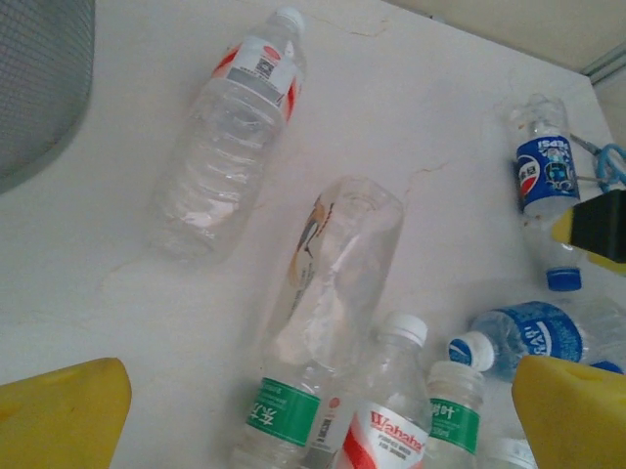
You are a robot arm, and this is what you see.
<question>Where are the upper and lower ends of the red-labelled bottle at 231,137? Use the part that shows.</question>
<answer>296,10 and 172,256</answer>
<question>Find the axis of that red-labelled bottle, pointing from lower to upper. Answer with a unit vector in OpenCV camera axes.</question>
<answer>[0.29, -0.86, 0.42]</answer>
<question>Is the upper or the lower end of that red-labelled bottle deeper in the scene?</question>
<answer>the upper end</answer>
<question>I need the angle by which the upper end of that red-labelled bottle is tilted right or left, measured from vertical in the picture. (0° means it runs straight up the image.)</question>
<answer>27 degrees right</answer>
